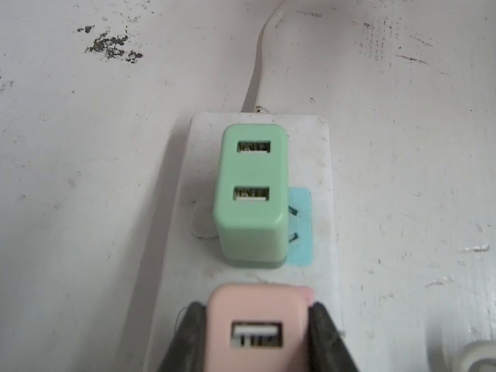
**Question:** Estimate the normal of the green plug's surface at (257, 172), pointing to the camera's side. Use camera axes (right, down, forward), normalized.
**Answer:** [-0.05, -0.42, -0.90]

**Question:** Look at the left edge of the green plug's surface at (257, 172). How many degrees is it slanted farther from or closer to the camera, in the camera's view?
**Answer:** Farther from the camera by 2°

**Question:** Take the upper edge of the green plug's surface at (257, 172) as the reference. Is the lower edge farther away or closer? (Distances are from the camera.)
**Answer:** Closer

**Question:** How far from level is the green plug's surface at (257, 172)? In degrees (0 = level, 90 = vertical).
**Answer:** 1°

